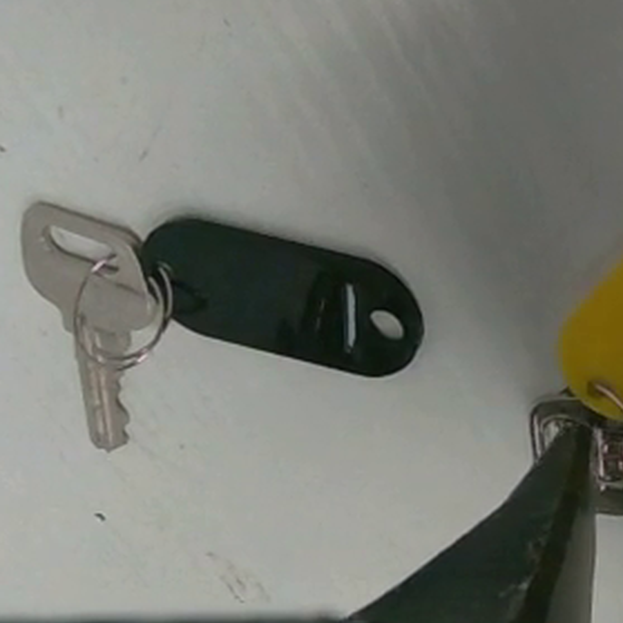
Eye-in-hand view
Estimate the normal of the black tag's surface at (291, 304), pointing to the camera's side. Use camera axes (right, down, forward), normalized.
(-0.45, 0.51, -0.73)
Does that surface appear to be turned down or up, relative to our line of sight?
Down.
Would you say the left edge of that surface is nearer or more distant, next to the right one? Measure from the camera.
More distant.
